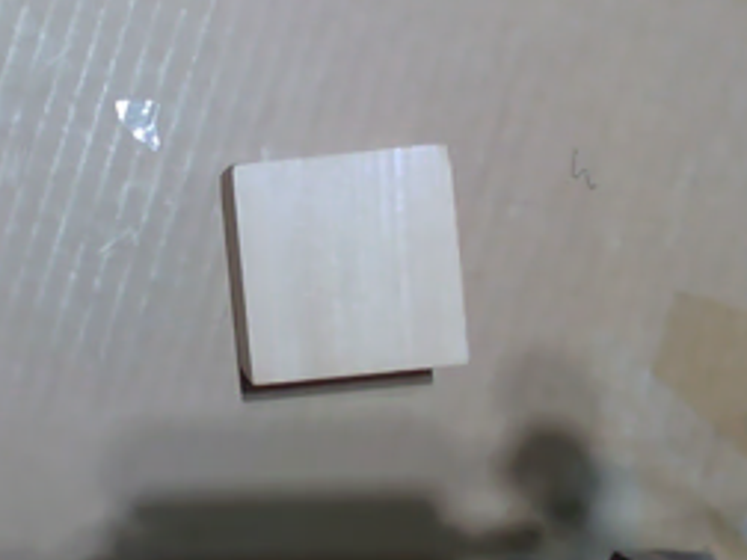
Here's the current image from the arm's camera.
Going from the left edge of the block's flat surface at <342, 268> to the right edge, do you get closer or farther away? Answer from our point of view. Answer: farther away
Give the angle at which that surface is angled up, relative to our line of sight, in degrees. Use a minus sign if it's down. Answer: 0
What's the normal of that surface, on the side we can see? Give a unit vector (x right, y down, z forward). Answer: x=0.18, y=0.01, z=-0.98
